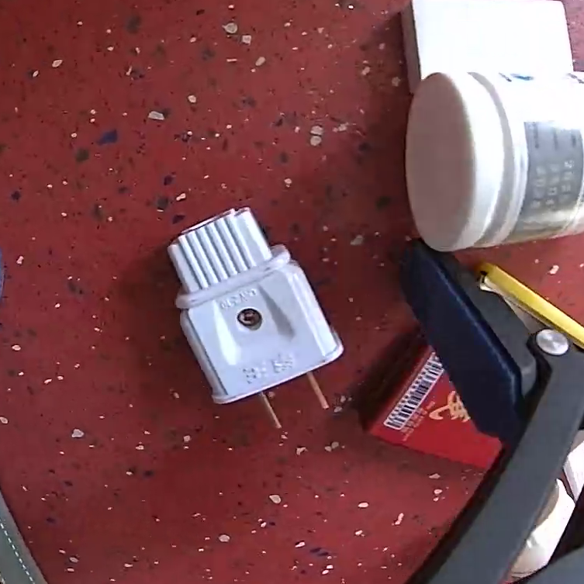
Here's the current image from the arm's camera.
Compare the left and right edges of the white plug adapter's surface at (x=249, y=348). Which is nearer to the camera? the left edge
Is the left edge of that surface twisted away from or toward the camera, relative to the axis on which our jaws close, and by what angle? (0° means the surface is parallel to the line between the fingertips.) toward the camera by 3°
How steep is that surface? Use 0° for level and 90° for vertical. 9°
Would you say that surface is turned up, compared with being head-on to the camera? no
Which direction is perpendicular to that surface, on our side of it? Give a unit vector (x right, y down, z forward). x=0.25, y=0.23, z=-0.94
